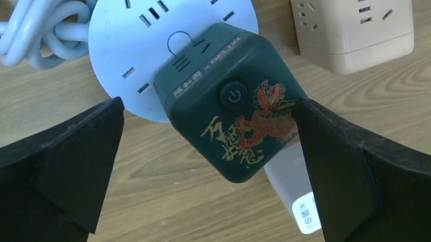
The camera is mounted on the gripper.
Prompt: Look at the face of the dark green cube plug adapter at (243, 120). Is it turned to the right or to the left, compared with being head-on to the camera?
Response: to the right

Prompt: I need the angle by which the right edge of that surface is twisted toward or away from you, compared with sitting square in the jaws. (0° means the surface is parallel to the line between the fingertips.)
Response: away from me by 15°

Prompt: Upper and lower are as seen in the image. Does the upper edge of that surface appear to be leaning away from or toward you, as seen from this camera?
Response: toward me

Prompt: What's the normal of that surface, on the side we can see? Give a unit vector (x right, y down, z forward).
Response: [0.23, 0.38, -0.89]

